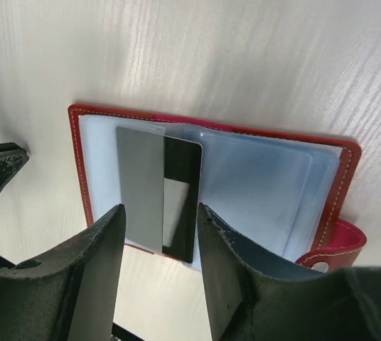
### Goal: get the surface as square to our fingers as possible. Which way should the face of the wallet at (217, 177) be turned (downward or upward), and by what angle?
turn it down by 21°

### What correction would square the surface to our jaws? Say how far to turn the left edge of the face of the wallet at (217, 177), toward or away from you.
turn it toward me by 19°

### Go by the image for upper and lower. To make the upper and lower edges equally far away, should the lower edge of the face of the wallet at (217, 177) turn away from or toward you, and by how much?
turn it toward me by 28°

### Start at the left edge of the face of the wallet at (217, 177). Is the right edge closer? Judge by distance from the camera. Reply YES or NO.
YES

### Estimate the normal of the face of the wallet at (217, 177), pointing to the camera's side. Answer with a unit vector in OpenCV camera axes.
(-0.26, 0.44, -0.86)

